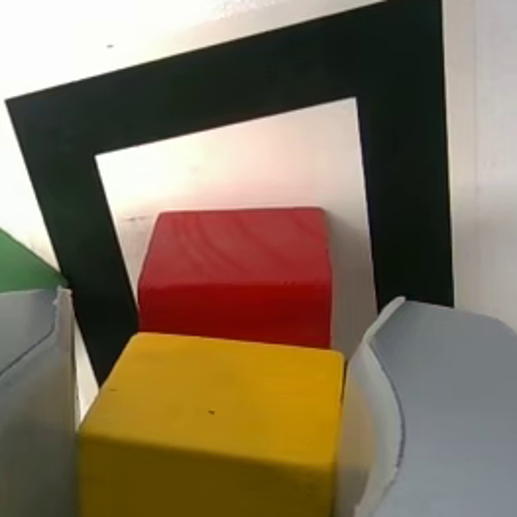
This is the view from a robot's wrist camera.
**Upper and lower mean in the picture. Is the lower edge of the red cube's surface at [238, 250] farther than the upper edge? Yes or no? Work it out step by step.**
Normal (right, down, forward): (-0.03, -0.90, -0.43)
Result: no

